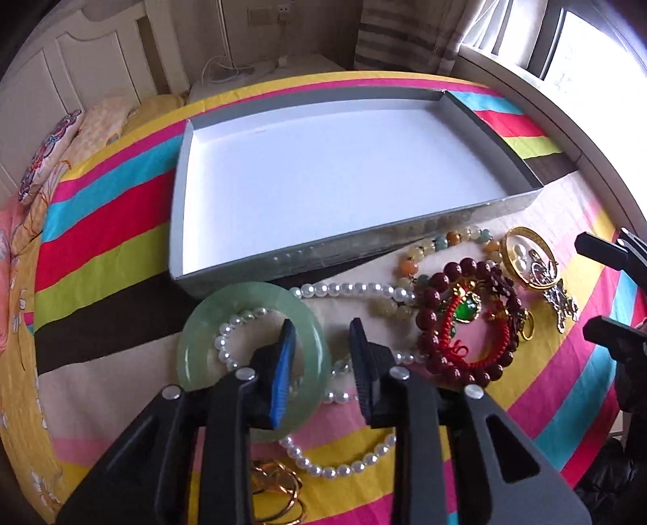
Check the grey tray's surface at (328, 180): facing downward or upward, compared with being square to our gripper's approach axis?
Up
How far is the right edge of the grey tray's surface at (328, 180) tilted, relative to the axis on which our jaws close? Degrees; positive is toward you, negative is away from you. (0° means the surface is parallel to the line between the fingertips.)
0
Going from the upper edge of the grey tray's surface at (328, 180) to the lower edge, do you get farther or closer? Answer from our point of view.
Closer
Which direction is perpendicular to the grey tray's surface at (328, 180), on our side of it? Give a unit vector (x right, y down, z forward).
(0.03, -0.45, -0.89)
